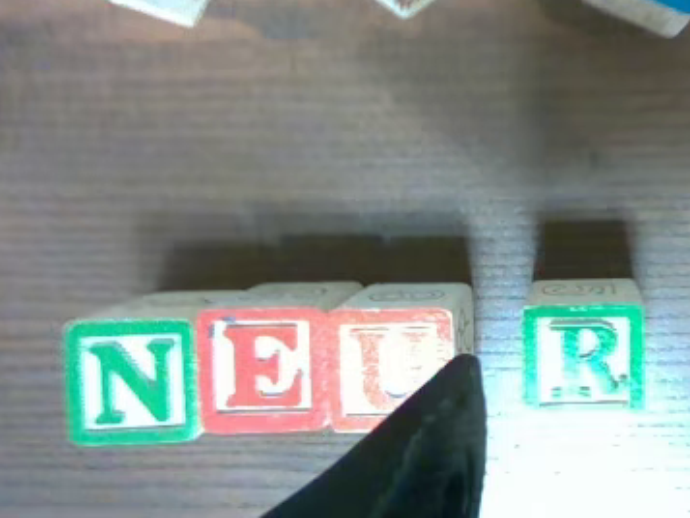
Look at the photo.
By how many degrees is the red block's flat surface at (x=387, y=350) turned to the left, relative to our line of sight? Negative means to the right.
16

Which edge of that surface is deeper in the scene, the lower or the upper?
lower

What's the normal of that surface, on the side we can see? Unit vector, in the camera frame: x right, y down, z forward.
x=-0.32, y=0.15, z=-0.93

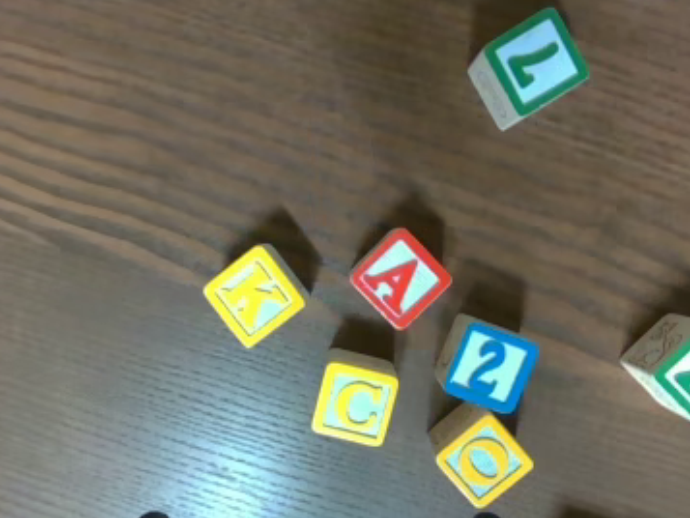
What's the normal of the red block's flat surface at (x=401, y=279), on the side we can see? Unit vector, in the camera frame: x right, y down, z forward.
x=0.00, y=0.06, z=-1.00

